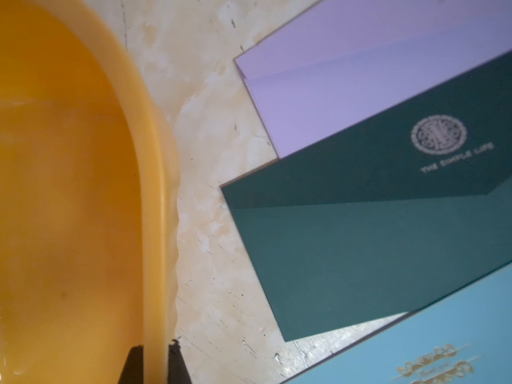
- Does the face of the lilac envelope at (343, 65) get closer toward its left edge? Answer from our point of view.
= yes
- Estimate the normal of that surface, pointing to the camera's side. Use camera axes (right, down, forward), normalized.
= [0.10, 0.01, -1.00]
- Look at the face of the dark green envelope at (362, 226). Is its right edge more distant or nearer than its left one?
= more distant
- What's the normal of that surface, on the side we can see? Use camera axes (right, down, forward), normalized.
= [0.10, 0.05, -0.99]
